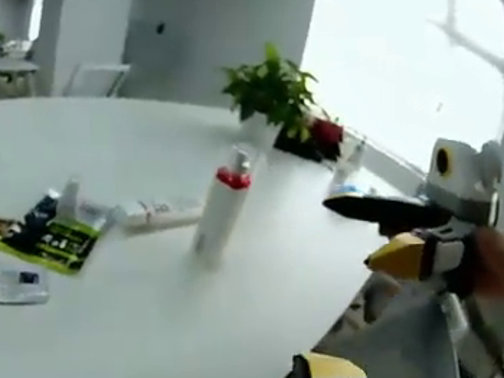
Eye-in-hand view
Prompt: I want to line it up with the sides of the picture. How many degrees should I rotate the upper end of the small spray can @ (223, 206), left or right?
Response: turn it left by 22°

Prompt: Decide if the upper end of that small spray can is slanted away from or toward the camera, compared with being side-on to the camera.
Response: toward the camera

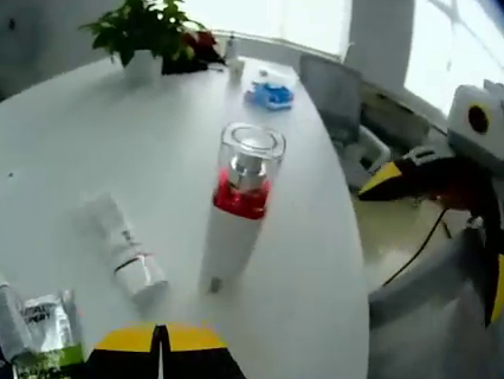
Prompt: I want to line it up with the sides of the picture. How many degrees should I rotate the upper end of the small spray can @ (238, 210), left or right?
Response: turn it left by 14°

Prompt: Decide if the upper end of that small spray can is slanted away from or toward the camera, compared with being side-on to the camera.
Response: toward the camera

